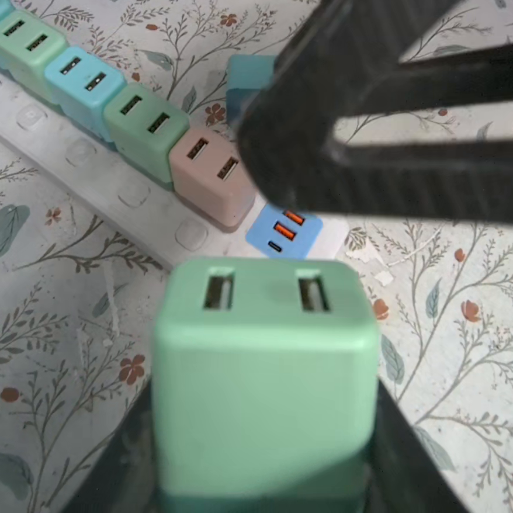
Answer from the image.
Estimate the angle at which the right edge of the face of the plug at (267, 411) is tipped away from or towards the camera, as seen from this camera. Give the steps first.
Normal (right, down, forward): (0.03, 0.37, -0.93)
Result: 4 deg away from the camera
